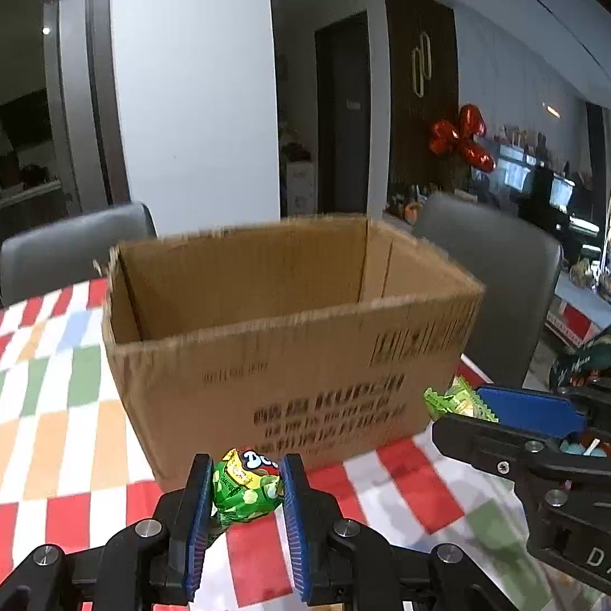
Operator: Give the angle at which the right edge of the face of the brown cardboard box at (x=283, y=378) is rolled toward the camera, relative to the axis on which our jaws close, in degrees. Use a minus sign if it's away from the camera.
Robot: -15
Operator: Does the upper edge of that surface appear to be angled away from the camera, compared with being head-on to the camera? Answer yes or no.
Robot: no
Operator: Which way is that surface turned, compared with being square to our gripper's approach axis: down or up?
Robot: down
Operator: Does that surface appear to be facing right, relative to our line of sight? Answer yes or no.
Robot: yes
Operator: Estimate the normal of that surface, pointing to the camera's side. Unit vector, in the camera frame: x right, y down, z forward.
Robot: (0.39, 0.50, -0.77)
